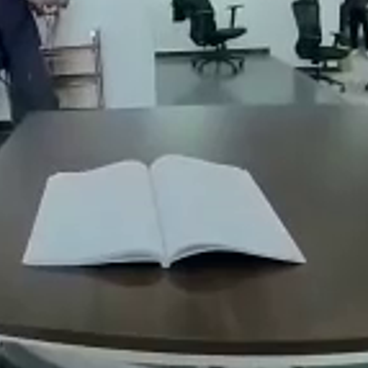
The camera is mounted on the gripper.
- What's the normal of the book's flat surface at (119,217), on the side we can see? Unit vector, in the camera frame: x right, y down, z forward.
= (-0.05, -0.88, -0.47)
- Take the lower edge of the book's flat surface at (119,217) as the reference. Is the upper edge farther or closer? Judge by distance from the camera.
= farther
